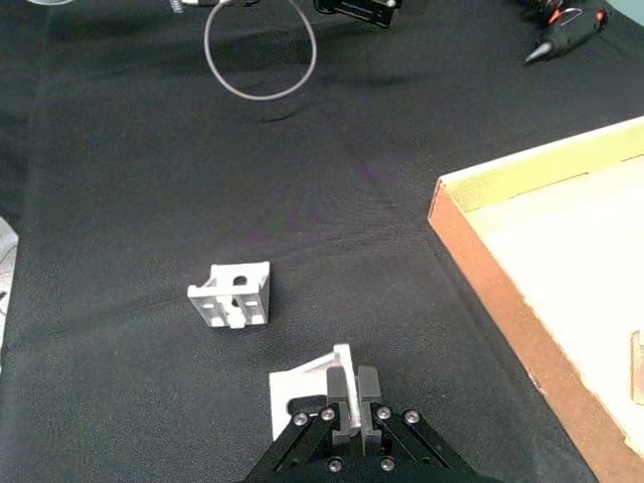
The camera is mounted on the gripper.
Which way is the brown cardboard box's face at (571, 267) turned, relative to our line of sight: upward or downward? Up.
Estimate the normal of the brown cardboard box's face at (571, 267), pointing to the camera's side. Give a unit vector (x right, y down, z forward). (-0.01, -0.56, -0.83)
